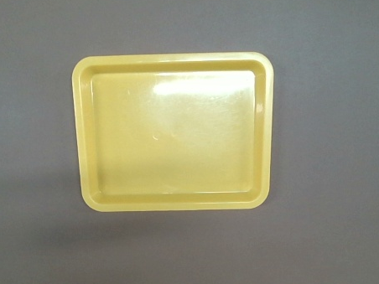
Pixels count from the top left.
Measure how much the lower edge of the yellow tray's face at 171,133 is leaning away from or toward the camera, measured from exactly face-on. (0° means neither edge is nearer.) 3 deg away.
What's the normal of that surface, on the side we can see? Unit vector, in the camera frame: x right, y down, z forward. (0.01, 0.08, -1.00)
